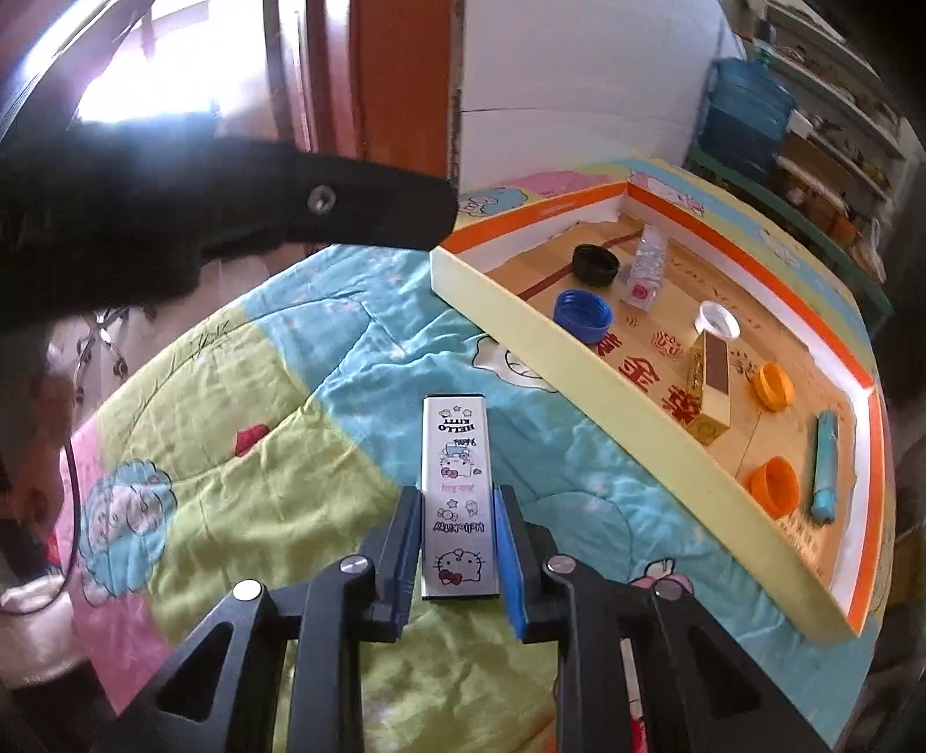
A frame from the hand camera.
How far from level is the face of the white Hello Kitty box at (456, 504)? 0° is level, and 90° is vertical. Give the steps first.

Normal (right, down, forward): x=-0.01, y=-0.61, z=-0.79
Up: x=0.03, y=-0.61, z=-0.79
Result: 2 degrees

